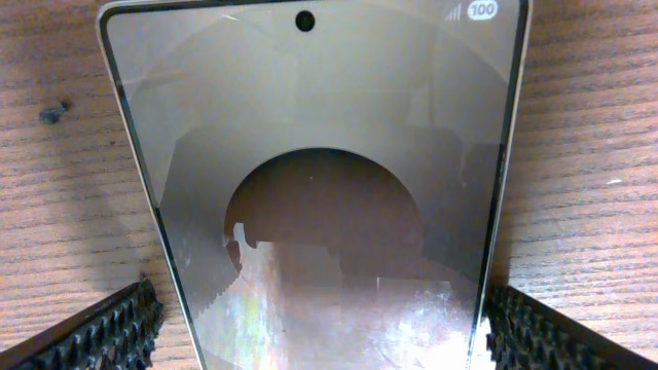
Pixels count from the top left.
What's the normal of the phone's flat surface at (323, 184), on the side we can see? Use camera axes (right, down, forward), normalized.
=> [-0.02, 0.42, -0.91]
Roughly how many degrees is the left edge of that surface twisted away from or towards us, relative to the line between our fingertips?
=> 1° away
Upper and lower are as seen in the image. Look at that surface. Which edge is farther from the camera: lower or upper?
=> Lower
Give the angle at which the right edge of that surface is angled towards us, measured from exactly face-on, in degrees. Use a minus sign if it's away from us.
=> 2
